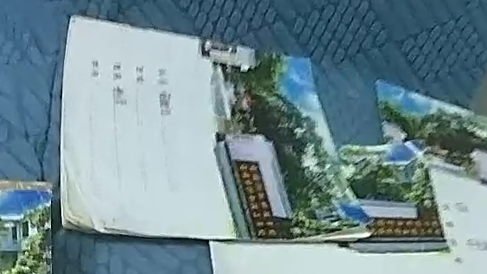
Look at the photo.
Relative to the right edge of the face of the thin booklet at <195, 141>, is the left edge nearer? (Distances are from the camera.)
yes
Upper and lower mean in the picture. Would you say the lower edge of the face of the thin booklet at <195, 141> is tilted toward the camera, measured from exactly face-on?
yes
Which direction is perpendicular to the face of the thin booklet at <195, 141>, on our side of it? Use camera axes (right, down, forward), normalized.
[0.34, -0.63, -0.70]
